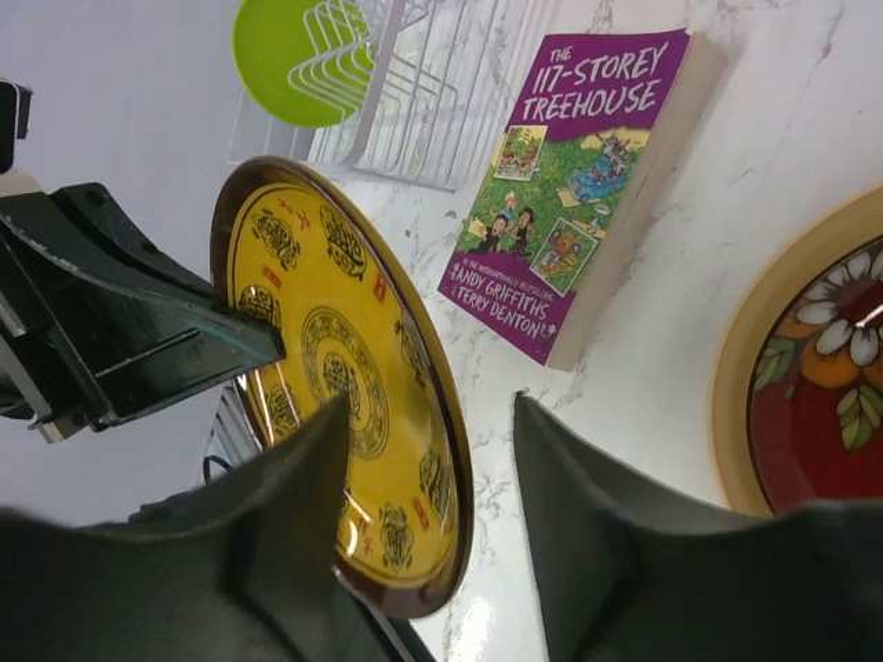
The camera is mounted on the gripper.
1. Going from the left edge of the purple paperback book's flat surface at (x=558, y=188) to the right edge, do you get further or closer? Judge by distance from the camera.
closer
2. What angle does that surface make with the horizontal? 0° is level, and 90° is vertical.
2 degrees
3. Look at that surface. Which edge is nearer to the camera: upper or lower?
the lower edge
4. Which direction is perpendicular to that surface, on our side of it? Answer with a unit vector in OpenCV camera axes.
x=-0.78, y=-0.17, z=-0.60
